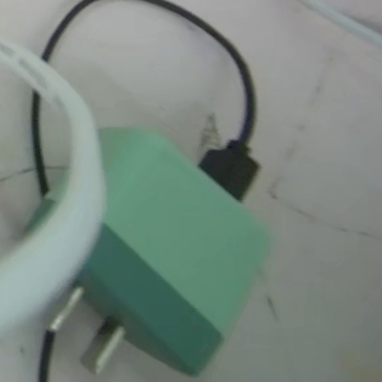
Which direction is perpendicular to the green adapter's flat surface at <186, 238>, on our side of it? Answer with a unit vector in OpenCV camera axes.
(0.63, 0.01, -0.78)
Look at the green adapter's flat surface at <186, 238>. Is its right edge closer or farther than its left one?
farther
